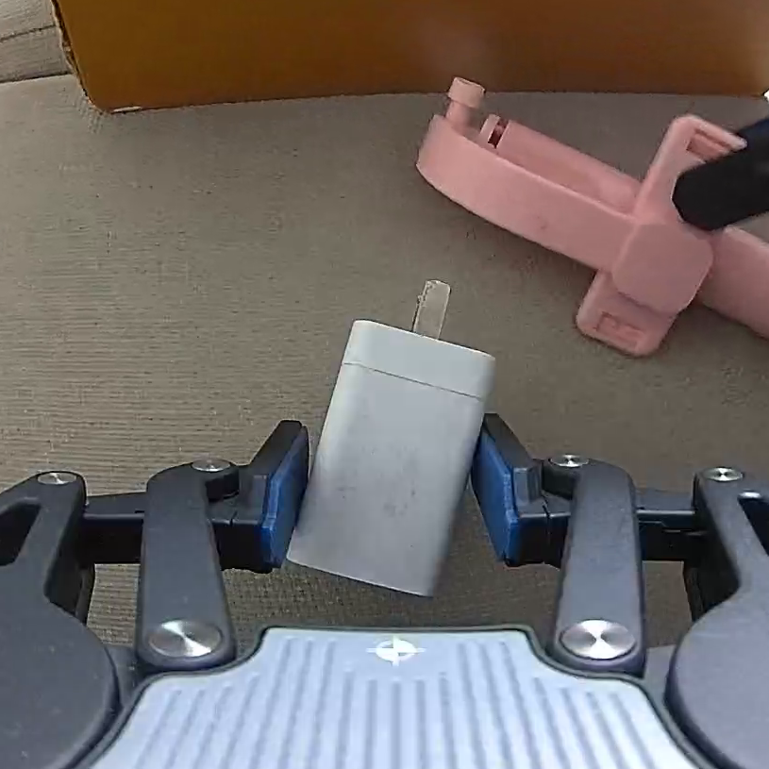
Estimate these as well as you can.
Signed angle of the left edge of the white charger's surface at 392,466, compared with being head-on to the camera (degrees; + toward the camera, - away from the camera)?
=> -1
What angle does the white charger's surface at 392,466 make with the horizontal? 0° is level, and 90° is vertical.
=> 18°
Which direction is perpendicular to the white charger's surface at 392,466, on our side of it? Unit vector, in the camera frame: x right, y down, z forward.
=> (-0.02, -0.05, -1.00)
